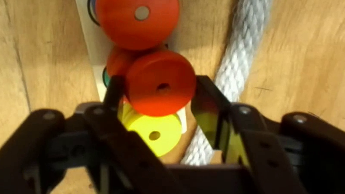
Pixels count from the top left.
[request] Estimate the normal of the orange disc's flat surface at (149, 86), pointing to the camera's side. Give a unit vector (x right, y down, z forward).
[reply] [0.32, 0.52, -0.80]
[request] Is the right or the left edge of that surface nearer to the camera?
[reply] The left edge.
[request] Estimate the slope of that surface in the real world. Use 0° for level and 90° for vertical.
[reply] 5 degrees.
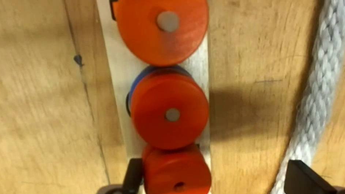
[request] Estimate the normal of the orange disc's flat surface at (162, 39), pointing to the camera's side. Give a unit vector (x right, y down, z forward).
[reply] [0.12, 0.38, -0.92]
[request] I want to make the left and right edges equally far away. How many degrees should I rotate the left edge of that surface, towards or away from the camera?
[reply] Turn it away from the camera by 5 degrees.
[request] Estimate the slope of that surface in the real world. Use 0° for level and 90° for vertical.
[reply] 5 degrees.
